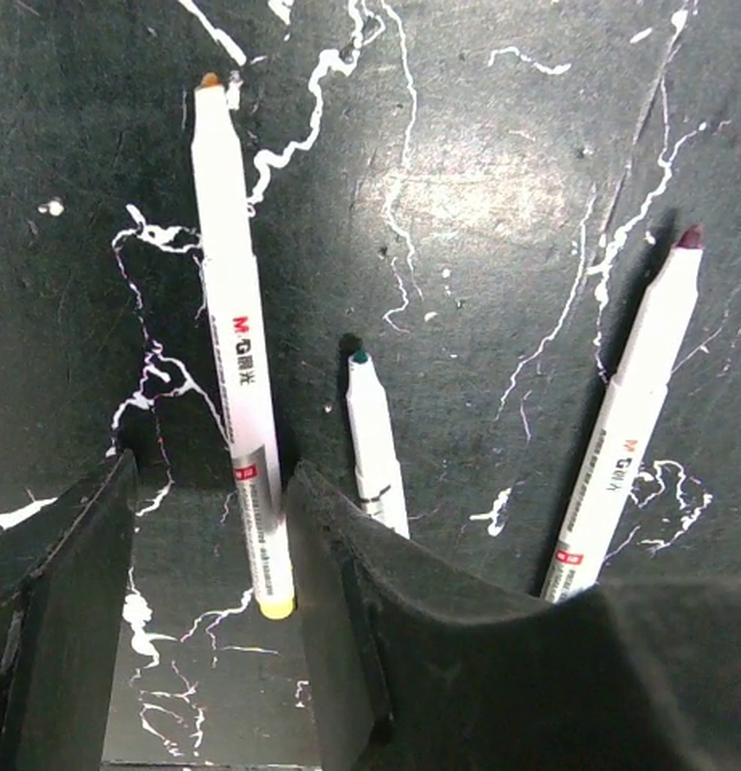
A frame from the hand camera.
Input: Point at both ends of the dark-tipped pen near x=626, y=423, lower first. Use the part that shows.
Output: x=558, y=605 and x=698, y=227
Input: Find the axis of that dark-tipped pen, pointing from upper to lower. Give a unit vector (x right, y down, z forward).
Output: (-0.09, 0.85, 0.51)
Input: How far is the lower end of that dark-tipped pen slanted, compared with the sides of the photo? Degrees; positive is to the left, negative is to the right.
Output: 20
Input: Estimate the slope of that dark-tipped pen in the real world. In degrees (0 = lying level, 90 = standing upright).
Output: 2°
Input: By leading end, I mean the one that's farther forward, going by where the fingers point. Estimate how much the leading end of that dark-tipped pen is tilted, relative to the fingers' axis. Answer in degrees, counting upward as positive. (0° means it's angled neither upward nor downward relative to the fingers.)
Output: 72
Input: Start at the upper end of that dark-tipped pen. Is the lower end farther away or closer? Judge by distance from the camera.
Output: Farther away
